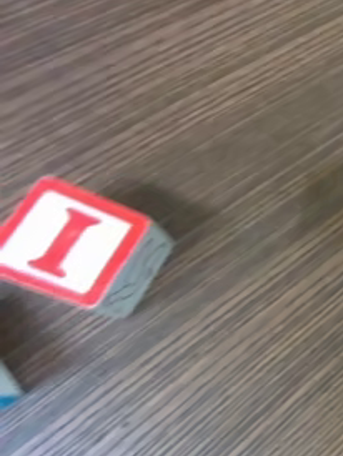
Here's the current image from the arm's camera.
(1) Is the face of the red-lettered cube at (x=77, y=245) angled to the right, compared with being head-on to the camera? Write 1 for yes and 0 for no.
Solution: 0
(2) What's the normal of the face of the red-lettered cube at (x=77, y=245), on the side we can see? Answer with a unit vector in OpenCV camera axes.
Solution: (-0.19, -0.24, -0.95)
